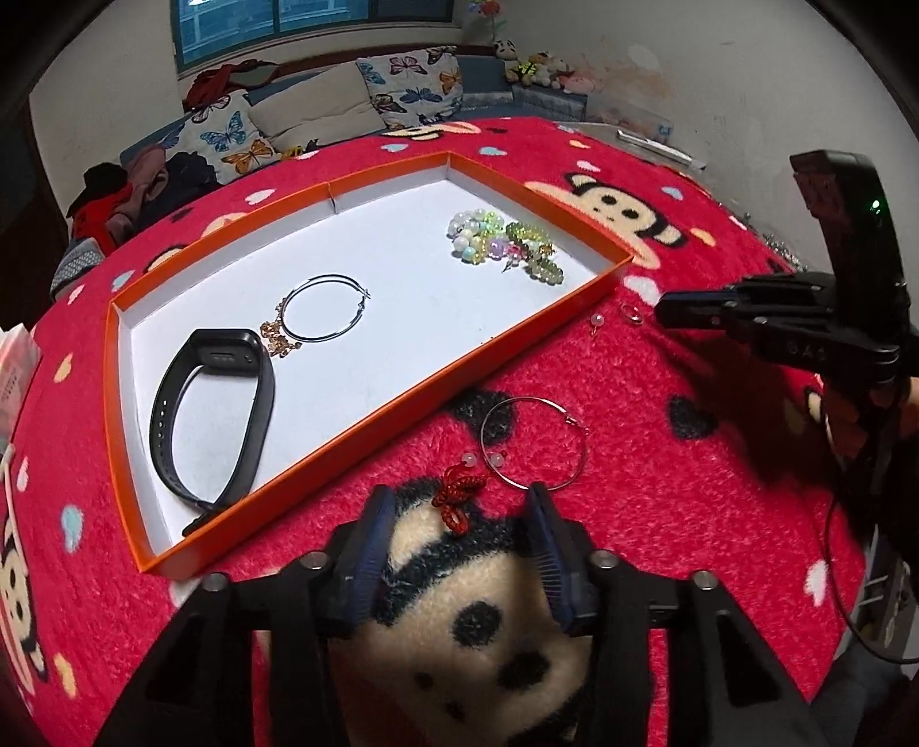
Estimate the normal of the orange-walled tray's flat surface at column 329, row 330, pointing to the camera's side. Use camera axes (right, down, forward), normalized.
x=0.09, y=-0.57, z=-0.82

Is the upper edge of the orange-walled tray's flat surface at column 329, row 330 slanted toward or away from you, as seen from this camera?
Away.

